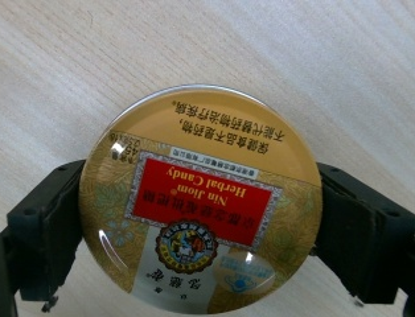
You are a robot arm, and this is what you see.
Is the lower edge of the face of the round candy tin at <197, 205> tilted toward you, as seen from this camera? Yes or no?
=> No.
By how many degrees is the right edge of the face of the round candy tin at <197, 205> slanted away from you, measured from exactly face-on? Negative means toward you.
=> 3
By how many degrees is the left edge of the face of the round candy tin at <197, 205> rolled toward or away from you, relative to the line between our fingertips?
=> 3 degrees away.
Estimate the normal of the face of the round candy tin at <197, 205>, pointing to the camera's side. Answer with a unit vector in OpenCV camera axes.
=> [0.08, 0.21, -0.97]
